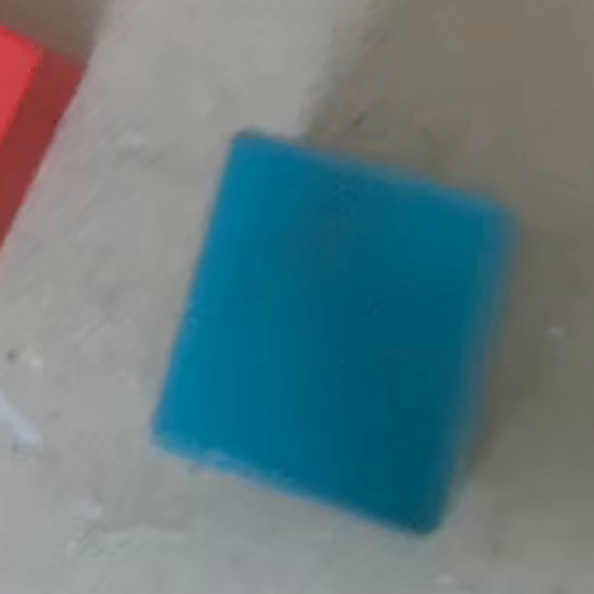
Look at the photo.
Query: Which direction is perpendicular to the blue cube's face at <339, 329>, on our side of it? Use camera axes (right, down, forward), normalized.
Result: (-0.15, -0.01, -0.99)
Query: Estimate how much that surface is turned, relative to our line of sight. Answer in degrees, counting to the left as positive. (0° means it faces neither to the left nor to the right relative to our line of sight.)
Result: 7
